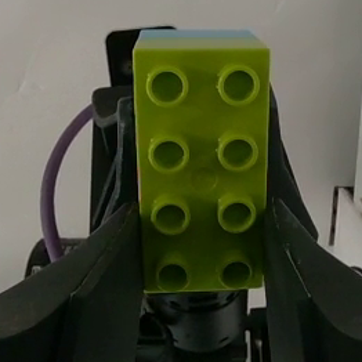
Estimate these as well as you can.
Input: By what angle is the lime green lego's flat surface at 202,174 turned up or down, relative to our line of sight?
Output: Down by 20 degrees.
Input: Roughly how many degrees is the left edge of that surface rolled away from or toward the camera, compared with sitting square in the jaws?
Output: Toward the camera by 3 degrees.
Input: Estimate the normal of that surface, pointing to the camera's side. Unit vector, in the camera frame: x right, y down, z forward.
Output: [-0.02, 0.35, -0.94]
